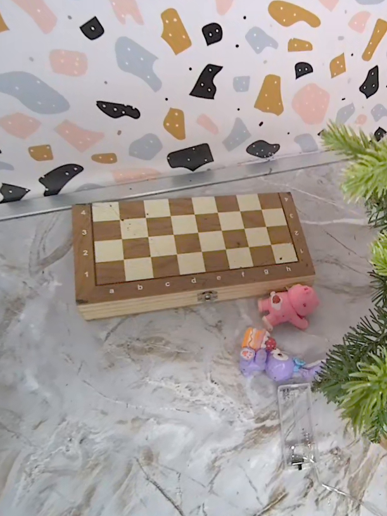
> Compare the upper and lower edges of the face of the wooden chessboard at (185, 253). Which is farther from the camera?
the upper edge
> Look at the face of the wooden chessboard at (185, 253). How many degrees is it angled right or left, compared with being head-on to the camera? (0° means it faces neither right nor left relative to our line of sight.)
5° left
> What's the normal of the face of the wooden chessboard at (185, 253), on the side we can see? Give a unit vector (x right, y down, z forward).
(-0.06, -0.58, -0.81)
